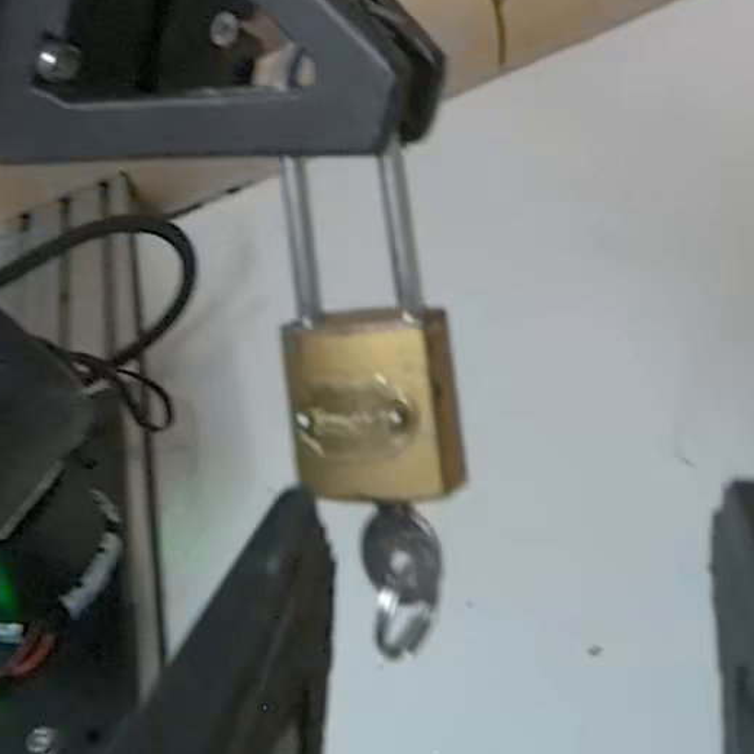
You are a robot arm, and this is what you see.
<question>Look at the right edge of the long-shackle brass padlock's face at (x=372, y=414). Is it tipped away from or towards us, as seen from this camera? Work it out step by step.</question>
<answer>Normal (right, down, forward): (-0.45, 0.32, -0.83)
Result: towards us</answer>
